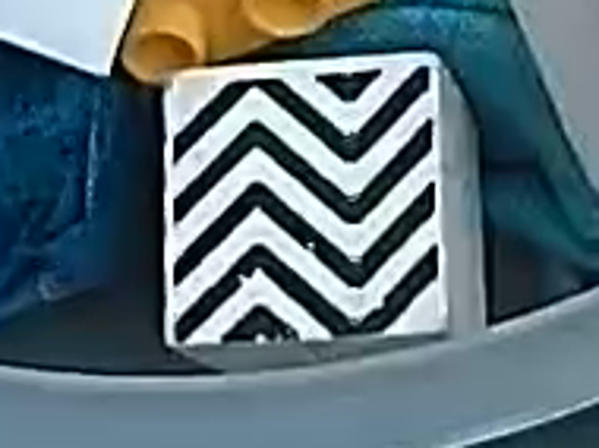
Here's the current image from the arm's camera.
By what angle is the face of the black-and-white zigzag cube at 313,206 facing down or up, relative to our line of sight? 11° up.
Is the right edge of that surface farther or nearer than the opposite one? Nearer.
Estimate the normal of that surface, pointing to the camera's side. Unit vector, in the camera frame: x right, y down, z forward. [-0.21, -0.19, -0.96]
